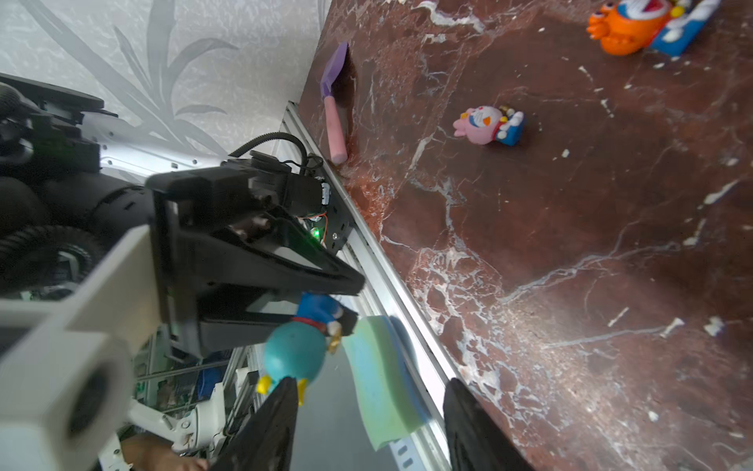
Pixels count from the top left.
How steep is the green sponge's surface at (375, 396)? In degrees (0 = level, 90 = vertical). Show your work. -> Normal (right, down, forward): (-0.74, -0.07, -0.67)
Up: (-0.76, -0.08, -0.65)
Result: 2°
